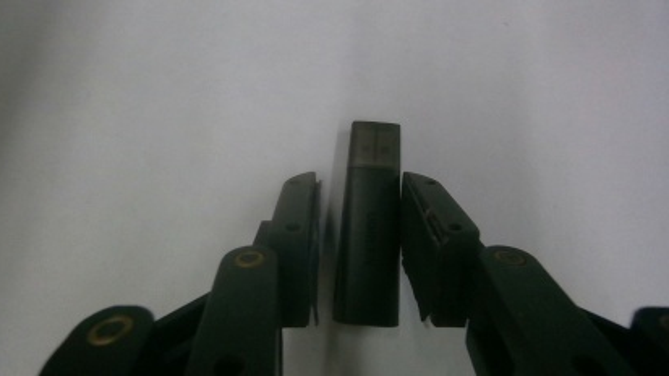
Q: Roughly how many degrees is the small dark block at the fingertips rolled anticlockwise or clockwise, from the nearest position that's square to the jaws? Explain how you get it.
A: Ends: upper (375, 122); lower (365, 325)
Axis, lower to upper (right, down, forward): [0.08, -0.95, 0.30]
Fingers: [-0.02, -0.32, 0.95]
Result: Clockwise by 6 degrees.
